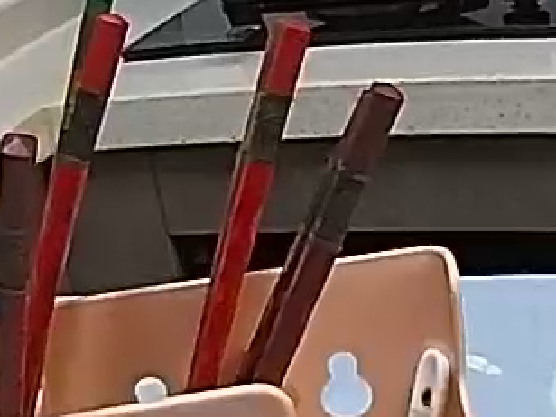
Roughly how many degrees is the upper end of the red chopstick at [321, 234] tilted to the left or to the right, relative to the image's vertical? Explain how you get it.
Ends: upper [388, 83]; lower [256, 387]
Result: right by 24 degrees
